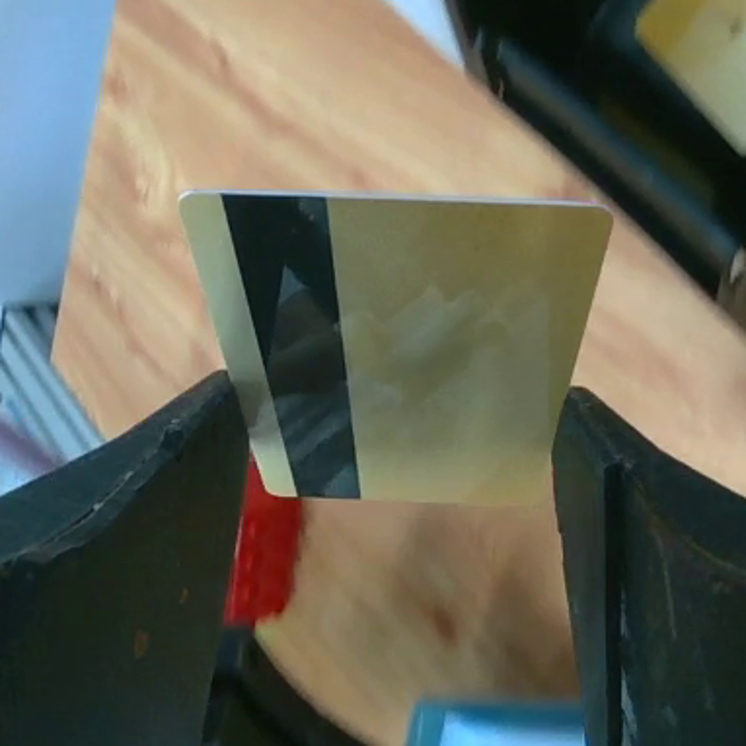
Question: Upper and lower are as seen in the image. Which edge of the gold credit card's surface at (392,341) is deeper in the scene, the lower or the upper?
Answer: lower

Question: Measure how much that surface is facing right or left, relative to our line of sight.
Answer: 4 deg left

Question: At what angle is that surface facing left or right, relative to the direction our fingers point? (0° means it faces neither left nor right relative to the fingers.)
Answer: 1 deg left

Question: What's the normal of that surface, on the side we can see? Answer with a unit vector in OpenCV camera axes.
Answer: (-0.07, 0.75, -0.66)

